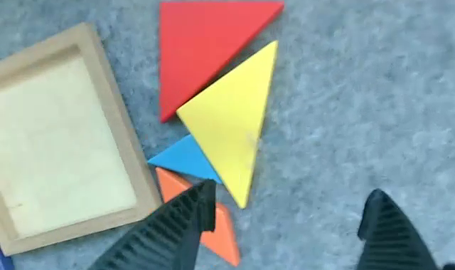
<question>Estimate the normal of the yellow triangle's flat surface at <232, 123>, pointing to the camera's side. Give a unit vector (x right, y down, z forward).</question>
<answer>[-0.22, 0.14, -0.96]</answer>
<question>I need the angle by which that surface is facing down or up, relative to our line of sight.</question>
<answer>down by 6°</answer>
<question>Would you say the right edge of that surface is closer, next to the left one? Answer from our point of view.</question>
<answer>yes</answer>
